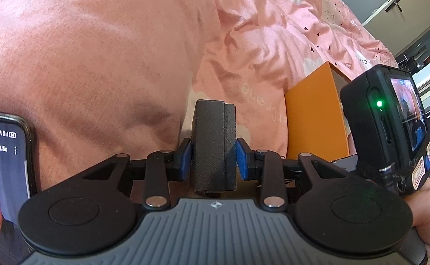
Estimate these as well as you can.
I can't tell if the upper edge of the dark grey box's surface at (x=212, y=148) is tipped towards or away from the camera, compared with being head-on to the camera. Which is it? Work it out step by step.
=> Normal (right, down, forward): [0.13, -0.23, -0.96]
Result: away from the camera
